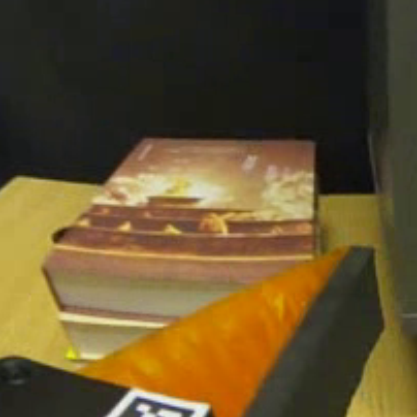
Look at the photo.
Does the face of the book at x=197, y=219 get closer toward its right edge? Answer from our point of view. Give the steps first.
Normal (right, down, forward): (-0.11, -0.87, -0.48)
Result: yes
